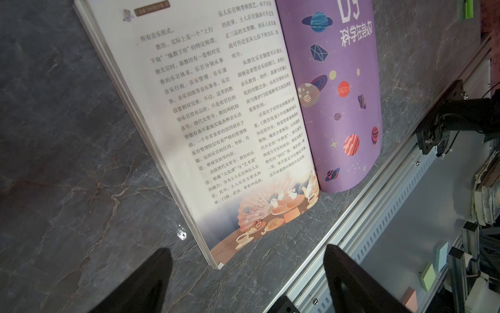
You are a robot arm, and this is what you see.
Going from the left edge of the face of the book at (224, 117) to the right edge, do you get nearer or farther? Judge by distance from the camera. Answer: farther
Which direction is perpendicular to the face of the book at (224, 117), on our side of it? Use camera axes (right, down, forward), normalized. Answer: [0.35, 0.17, -0.92]
